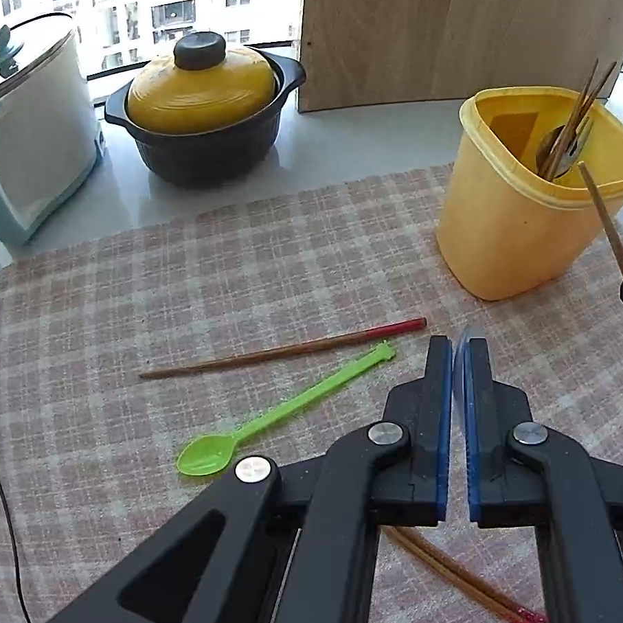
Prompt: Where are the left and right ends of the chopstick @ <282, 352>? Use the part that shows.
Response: <139, 376> and <426, 321>

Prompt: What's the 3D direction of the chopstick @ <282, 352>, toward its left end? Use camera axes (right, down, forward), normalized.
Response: x=-0.98, y=0.19, z=-0.09

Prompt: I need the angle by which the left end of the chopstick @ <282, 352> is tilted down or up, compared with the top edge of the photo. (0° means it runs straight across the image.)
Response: 11° down.

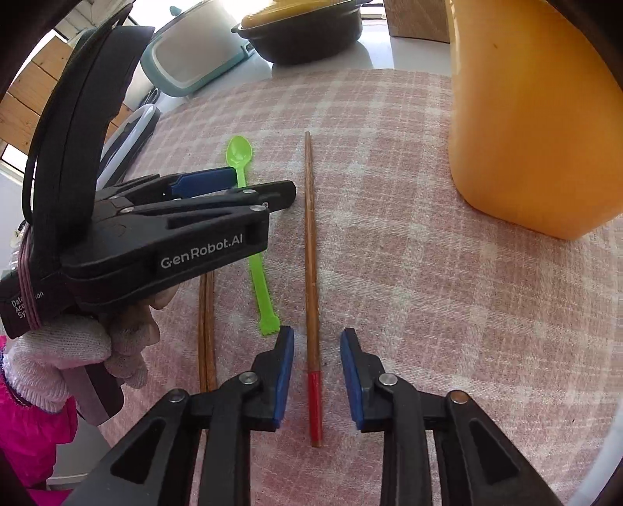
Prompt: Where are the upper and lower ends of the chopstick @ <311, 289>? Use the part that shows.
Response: <307, 131> and <316, 447>

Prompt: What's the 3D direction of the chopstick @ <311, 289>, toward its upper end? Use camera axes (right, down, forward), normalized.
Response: x=-0.03, y=-0.94, z=0.34

